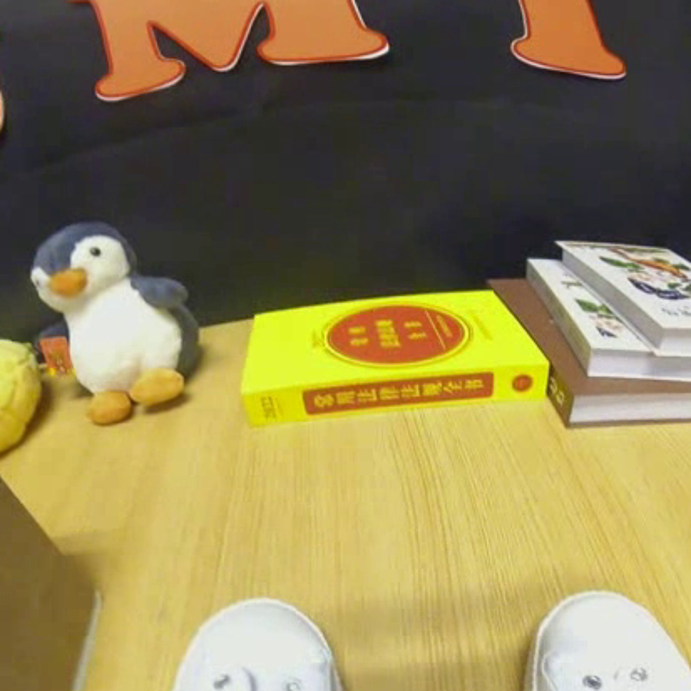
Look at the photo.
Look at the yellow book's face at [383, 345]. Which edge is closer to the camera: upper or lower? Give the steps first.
Normal (right, down, forward): x=-0.13, y=-0.87, z=-0.47
Result: Lower
